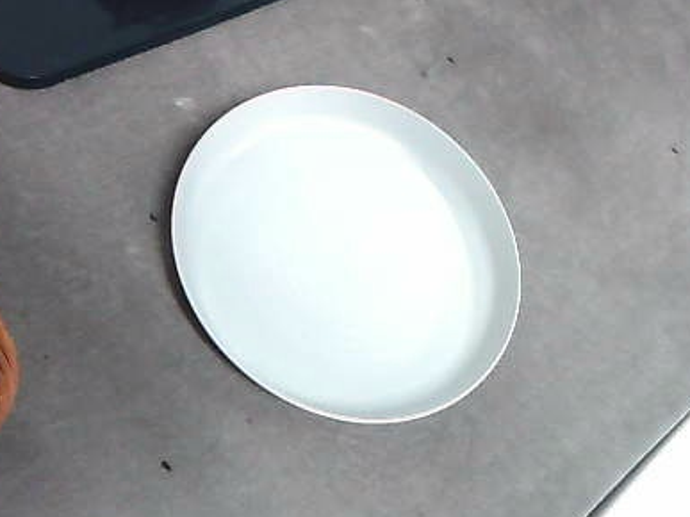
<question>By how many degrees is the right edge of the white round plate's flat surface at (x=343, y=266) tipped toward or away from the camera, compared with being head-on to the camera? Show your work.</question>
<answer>Normal (right, down, forward): [0.32, -0.42, -0.85]
Result: 20° away</answer>
